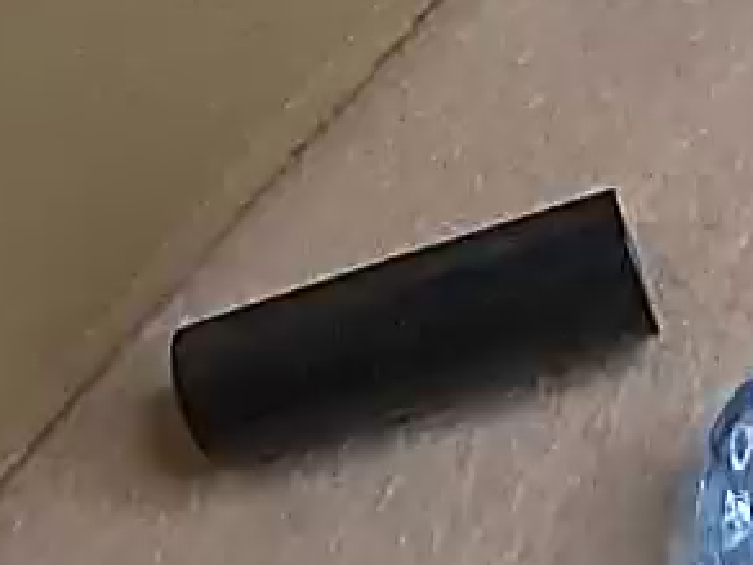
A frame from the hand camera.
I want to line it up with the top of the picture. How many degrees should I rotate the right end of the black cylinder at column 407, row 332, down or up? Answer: turn it down by 19 deg
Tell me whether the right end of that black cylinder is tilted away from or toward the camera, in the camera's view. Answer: toward
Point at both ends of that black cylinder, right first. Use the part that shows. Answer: column 637, row 254 and column 179, row 411
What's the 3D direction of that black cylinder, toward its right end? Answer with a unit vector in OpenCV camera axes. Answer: x=0.93, y=-0.32, z=-0.18
